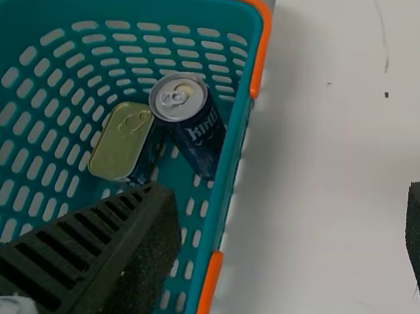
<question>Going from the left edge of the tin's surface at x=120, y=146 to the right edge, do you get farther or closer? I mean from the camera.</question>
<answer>Closer</answer>
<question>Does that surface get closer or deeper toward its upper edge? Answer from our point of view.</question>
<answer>Deeper</answer>
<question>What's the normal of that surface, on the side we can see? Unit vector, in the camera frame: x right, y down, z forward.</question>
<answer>(-0.30, -0.46, -0.84)</answer>
